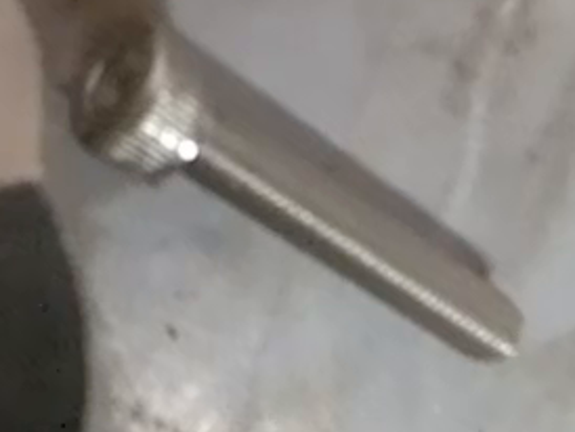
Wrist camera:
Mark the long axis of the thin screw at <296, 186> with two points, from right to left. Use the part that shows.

<522, 334> and <90, 51>

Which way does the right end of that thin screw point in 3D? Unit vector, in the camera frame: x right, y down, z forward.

(0.68, 0.40, 0.62)

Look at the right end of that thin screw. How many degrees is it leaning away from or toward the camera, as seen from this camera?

Away by 39 deg.

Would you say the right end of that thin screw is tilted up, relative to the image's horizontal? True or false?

False.

